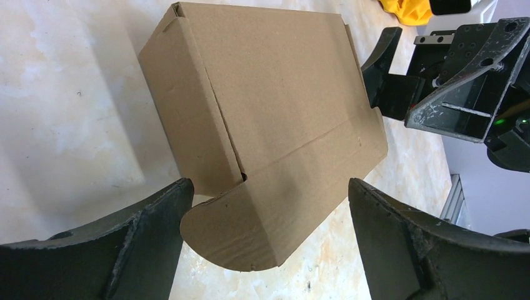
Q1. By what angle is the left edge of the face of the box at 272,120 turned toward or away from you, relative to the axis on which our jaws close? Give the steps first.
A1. Normal (right, down, forward): x=0.68, y=-0.17, z=-0.72
Line between the fingertips: x=1.00, y=0.00, z=-0.02
Result: Toward by 43°.

